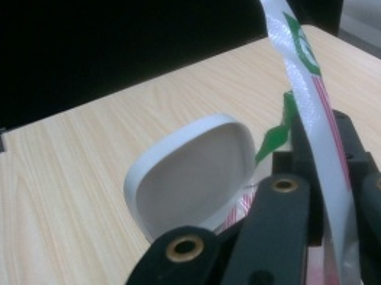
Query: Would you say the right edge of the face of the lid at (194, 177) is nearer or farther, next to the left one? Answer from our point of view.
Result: Farther.
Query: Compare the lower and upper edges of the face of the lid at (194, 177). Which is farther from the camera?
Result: The lower edge.
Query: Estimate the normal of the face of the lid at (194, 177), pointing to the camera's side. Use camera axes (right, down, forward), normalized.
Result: x=0.58, y=0.52, z=-0.62
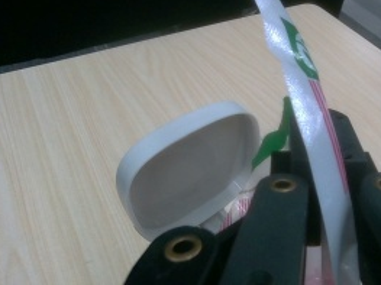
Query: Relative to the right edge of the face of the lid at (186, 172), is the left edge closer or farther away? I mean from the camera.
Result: Closer.
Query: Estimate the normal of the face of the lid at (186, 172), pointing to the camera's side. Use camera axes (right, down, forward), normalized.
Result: x=0.57, y=0.64, z=-0.52
